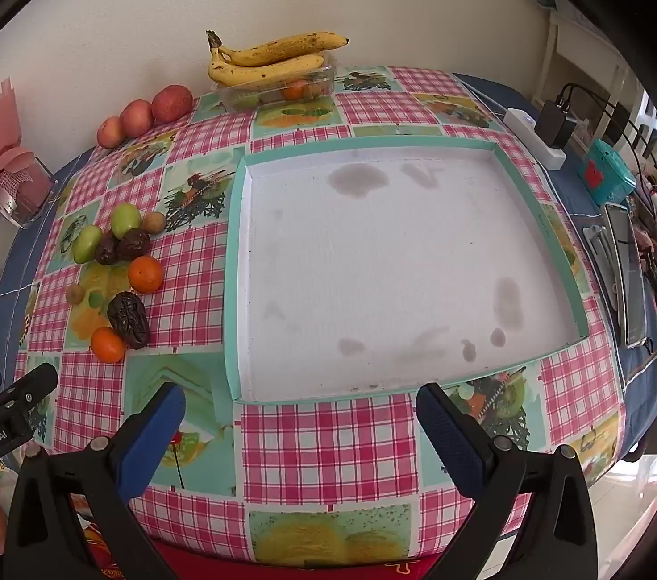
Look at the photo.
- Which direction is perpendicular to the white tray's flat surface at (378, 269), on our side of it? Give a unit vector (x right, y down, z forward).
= x=-0.06, y=-0.40, z=-0.91
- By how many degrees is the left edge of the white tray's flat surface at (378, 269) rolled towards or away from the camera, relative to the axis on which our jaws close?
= away by 9°
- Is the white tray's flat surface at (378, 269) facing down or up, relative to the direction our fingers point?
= up
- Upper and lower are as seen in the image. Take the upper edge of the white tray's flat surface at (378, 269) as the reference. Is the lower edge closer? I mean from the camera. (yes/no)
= yes
